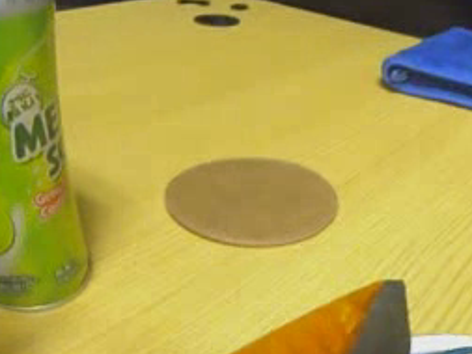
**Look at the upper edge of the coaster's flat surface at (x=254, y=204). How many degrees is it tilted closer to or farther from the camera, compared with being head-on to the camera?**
58 degrees farther from the camera

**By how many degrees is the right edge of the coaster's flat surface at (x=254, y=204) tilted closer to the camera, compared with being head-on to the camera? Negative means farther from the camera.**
1

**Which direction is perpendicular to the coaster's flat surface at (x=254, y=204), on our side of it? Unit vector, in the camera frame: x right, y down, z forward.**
[-0.01, -0.87, -0.49]

